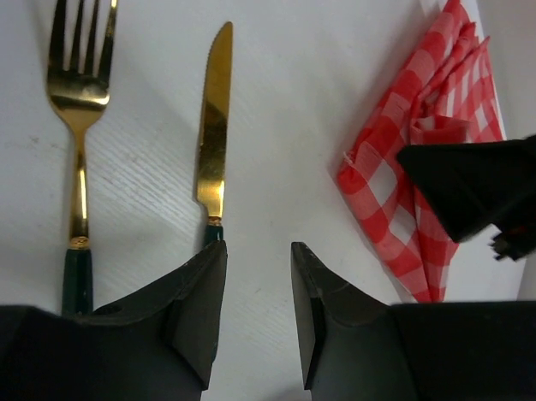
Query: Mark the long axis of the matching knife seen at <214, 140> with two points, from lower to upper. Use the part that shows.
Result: <208, 246> and <222, 21>
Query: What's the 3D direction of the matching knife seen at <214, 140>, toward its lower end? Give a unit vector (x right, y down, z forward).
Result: (-0.06, 1.00, -0.01)
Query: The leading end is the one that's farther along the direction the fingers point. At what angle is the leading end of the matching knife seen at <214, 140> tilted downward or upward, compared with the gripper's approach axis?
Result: 40° upward
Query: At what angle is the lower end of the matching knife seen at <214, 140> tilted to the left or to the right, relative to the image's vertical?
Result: 4° to the left
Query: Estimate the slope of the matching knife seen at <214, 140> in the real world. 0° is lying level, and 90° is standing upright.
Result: 2°
